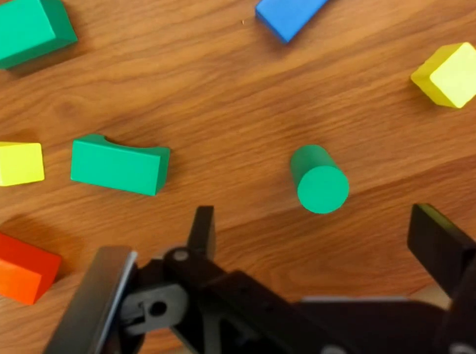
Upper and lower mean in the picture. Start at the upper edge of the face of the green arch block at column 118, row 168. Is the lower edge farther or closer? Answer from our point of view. farther
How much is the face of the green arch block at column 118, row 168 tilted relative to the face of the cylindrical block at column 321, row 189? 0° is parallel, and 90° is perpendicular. 4 degrees
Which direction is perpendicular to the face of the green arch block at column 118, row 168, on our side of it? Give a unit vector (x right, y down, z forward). (-0.06, 0.28, -0.96)
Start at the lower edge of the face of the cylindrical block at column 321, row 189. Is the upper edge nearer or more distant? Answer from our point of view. nearer
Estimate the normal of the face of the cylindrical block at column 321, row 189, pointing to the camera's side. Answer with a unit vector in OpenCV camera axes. (-0.08, 0.35, -0.94)
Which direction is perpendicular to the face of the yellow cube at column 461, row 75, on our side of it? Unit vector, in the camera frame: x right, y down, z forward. (-0.07, 0.27, -0.96)
